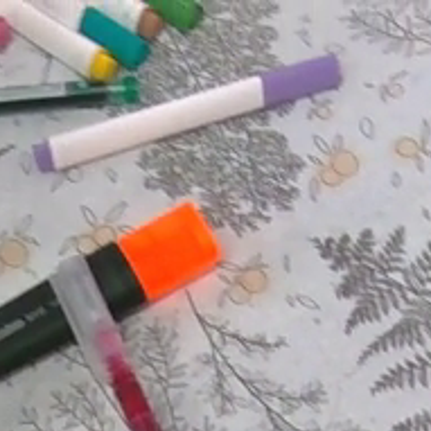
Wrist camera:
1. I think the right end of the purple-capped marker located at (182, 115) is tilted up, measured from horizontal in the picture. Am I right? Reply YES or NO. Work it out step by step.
Ends: right (340, 69); left (35, 158)
Result: YES
